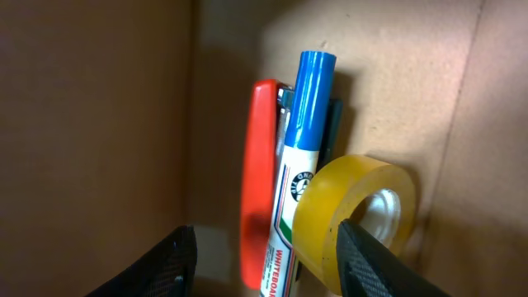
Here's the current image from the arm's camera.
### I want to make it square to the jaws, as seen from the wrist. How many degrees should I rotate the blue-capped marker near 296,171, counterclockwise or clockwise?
turn it CCW by 11°

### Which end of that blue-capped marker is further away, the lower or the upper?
lower

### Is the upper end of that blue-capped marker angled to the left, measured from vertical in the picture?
no

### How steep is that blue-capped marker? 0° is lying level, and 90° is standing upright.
2°

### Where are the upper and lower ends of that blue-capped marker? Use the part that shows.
322,52 and 268,296

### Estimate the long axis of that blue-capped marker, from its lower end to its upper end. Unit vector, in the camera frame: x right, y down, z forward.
x=0.19, y=-0.96, z=-0.19

